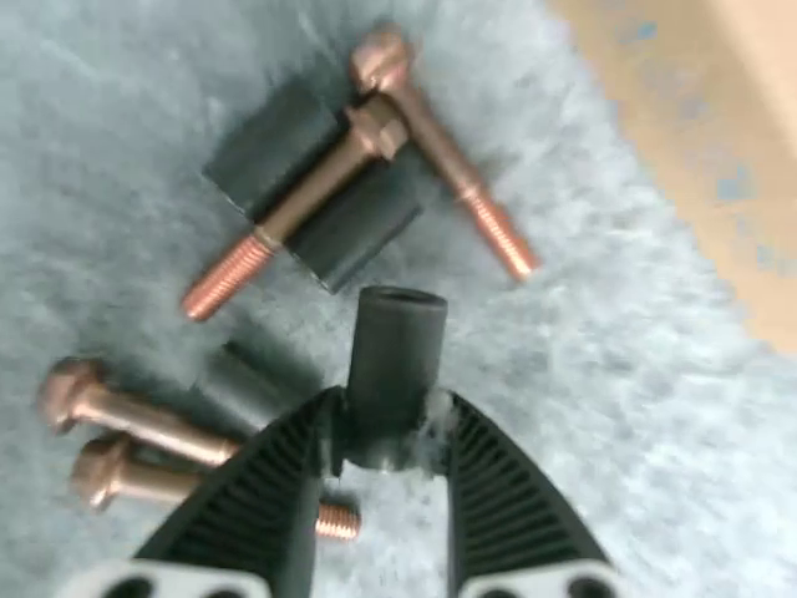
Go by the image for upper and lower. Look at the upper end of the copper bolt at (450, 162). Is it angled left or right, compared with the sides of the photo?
left
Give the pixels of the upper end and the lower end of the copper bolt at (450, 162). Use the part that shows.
(365, 38) and (528, 275)
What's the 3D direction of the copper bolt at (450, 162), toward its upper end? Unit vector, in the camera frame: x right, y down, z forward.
[-0.60, -0.76, -0.25]
